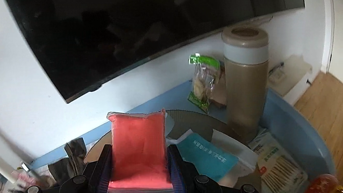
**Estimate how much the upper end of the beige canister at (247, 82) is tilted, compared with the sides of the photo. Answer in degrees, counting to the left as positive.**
-2

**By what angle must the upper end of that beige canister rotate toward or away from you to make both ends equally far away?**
turn it away from me by 38 degrees

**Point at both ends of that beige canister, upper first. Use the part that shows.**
(245, 24) and (240, 140)

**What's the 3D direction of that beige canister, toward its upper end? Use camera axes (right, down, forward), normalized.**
[-0.22, -0.78, -0.59]

